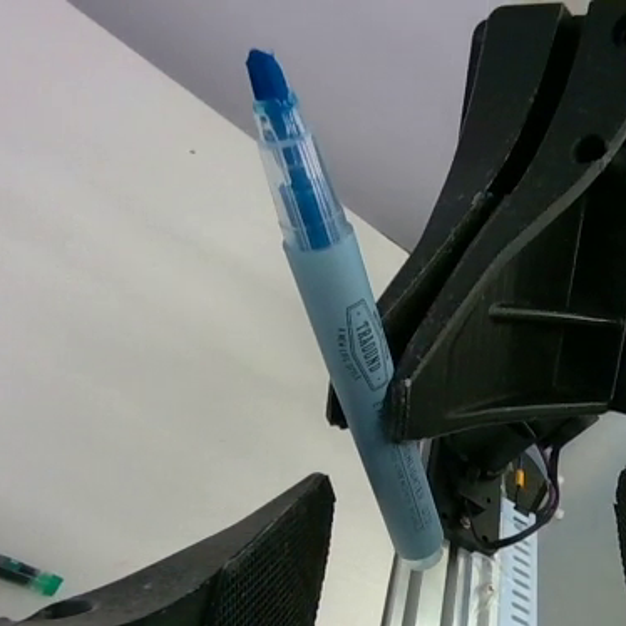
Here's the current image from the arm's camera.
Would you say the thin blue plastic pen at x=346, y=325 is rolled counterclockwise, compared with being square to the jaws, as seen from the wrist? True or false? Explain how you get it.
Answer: Ends: upper x=257, y=50; lower x=425, y=568
Axis, lower to upper (right, down, forward): [-0.29, -0.85, -0.44]
Fingers: [0.16, -0.68, 0.72]
Result: True
